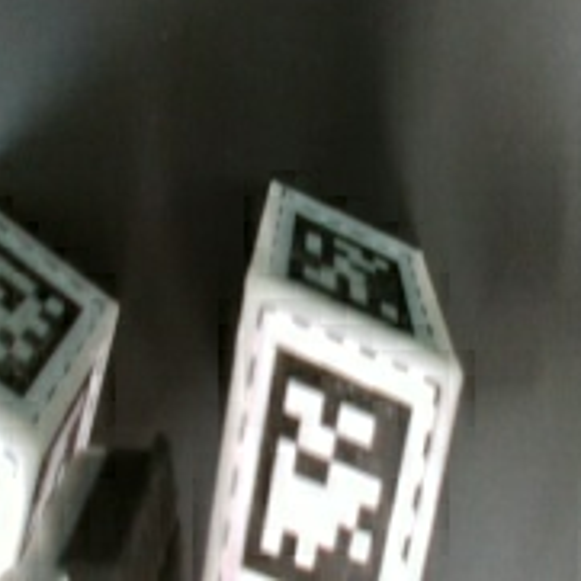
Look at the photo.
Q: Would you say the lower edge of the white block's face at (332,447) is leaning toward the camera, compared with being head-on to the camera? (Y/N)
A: N
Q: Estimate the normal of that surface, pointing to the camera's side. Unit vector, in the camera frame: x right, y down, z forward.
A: (-0.06, 0.33, -0.94)
